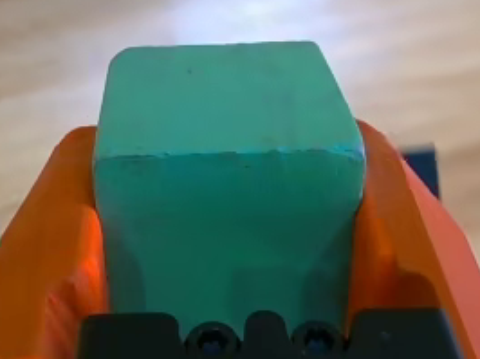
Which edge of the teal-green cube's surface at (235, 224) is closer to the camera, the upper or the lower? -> Upper
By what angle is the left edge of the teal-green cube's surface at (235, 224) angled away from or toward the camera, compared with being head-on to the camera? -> 5° toward
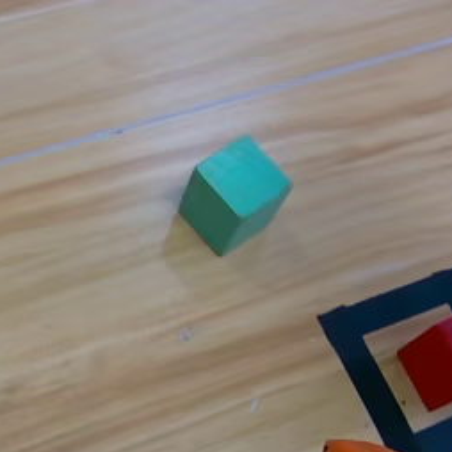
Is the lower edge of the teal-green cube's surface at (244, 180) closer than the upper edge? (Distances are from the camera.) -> Yes
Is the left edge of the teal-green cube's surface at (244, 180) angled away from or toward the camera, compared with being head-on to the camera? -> Toward
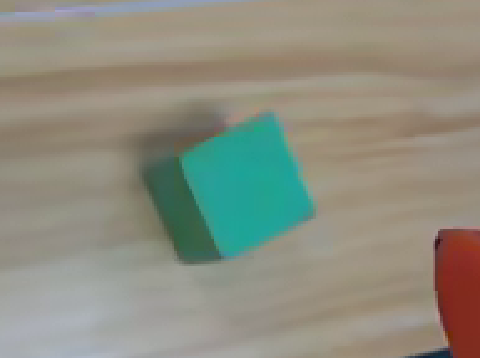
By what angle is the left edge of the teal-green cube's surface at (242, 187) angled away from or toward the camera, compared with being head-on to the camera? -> 23° toward
